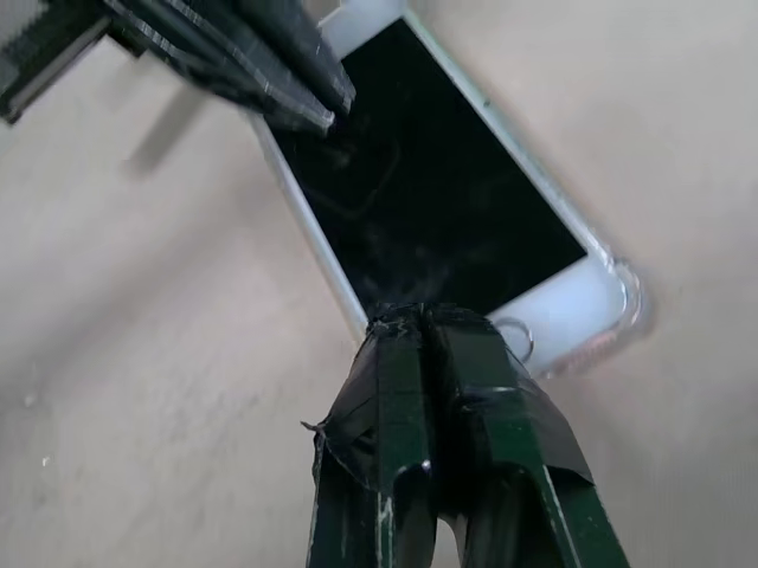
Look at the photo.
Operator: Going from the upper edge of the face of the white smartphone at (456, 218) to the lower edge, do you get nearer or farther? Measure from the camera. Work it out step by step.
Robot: Normal (right, down, forward): (-0.31, -0.22, -0.92)
Result: nearer
